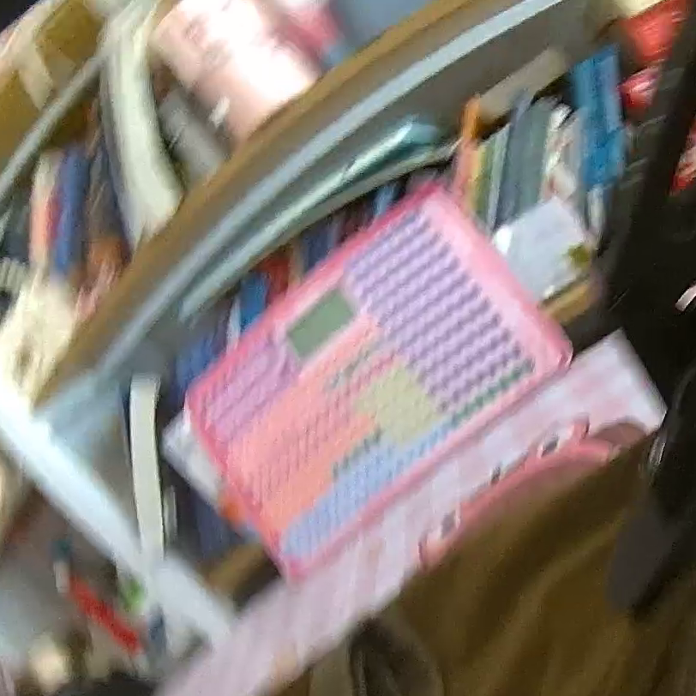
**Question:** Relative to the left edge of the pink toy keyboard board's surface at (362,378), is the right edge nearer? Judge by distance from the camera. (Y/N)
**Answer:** Y

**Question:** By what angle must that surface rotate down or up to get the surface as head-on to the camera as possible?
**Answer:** turn it 7 degrees down

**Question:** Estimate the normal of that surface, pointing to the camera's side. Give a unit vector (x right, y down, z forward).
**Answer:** (-0.34, -0.16, -0.93)

